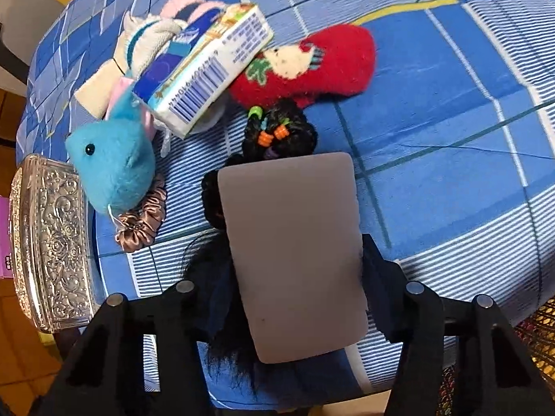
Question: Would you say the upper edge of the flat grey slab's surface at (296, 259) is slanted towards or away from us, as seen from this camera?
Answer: Towards us

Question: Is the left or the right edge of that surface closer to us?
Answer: The left edge

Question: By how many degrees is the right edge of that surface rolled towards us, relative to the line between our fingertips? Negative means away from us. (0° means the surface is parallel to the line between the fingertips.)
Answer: -10

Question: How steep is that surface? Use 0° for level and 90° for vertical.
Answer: 27 deg

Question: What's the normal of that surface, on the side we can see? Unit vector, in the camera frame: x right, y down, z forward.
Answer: (0.09, 0.10, -0.99)

